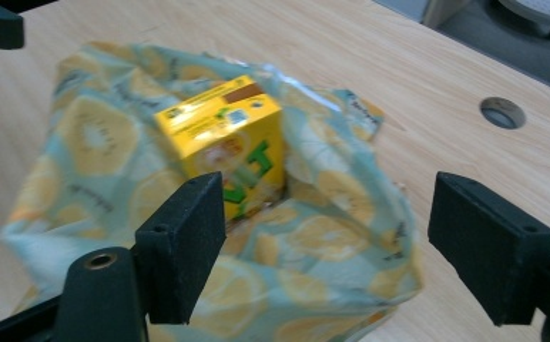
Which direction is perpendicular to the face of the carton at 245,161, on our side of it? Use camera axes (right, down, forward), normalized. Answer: (0.58, 0.66, -0.49)
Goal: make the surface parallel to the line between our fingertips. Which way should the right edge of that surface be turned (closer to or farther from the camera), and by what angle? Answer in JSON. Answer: {"turn": "closer", "degrees": 38}
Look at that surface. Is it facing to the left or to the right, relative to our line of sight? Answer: Right.
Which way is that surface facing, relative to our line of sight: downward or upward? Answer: Down.
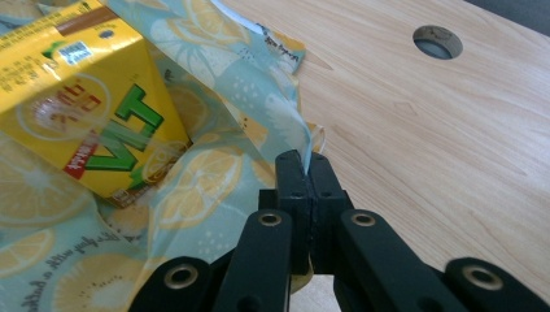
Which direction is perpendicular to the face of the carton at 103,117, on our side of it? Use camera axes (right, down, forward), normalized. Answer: (0.70, 0.64, -0.32)
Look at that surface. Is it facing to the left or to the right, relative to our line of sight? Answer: Right.
